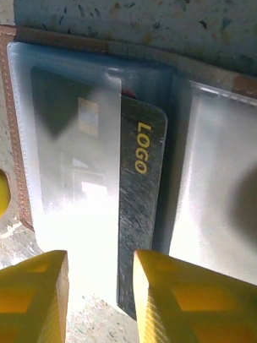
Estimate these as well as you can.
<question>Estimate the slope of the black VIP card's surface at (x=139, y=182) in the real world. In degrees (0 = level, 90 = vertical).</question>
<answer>7 degrees</answer>
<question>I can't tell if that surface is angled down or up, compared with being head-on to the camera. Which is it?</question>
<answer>down</answer>
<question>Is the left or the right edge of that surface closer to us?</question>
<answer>the right edge</answer>
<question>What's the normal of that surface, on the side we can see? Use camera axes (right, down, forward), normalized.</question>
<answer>[-0.53, 0.46, -0.71]</answer>
